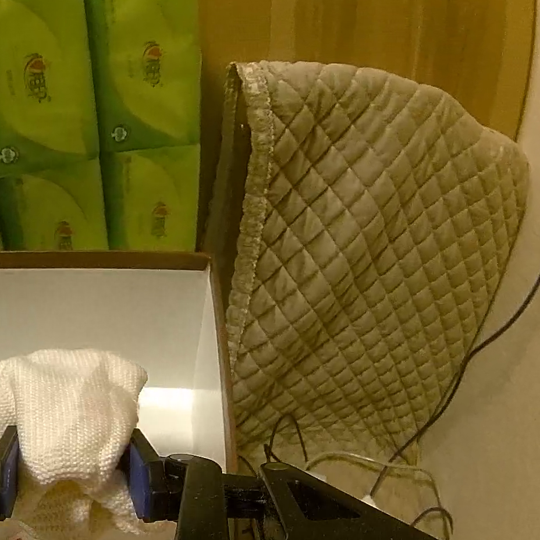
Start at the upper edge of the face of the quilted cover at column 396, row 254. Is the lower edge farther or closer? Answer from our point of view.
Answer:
Farther
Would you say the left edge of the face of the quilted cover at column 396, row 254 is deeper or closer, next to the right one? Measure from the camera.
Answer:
Closer
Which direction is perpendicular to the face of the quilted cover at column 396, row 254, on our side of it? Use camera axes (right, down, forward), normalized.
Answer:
(0.31, 0.50, -0.81)
